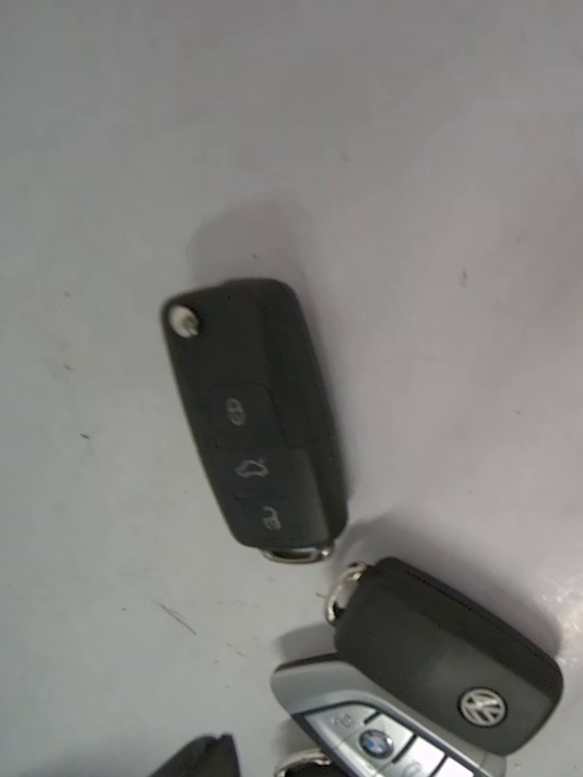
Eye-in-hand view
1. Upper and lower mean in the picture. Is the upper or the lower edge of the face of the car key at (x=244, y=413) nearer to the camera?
upper
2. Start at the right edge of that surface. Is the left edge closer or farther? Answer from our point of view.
farther
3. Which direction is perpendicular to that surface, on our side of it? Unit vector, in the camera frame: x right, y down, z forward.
(-0.47, 0.26, -0.84)
